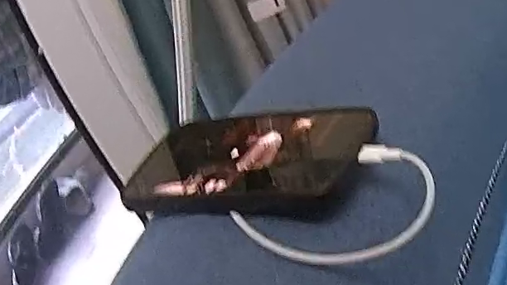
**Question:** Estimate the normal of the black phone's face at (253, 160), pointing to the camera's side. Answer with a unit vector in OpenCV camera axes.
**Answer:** (-0.37, -0.80, -0.47)

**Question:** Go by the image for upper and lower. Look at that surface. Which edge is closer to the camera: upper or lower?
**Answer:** Lower.

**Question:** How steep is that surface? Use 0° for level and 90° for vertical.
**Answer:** 7 degrees.

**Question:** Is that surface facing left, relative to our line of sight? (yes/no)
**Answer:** Yes.

